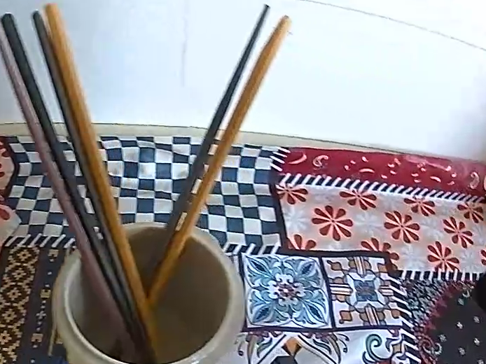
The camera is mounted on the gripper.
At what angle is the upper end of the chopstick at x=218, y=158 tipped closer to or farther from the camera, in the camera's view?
Closer by 6°.
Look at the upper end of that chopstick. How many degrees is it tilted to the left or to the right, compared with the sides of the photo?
Right by 26°.
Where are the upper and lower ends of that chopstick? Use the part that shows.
x=286, y=16 and x=149, y=302
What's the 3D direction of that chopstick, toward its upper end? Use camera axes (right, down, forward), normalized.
[0.44, -0.89, -0.11]
